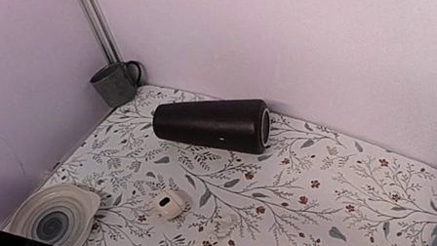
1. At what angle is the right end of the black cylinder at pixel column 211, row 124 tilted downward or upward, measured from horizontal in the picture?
Down by 5 degrees
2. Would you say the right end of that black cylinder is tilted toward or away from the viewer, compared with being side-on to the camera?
Toward
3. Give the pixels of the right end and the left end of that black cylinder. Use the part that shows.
column 269, row 130 and column 153, row 120
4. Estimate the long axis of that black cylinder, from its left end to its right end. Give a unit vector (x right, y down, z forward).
x=0.91, y=0.07, z=-0.41
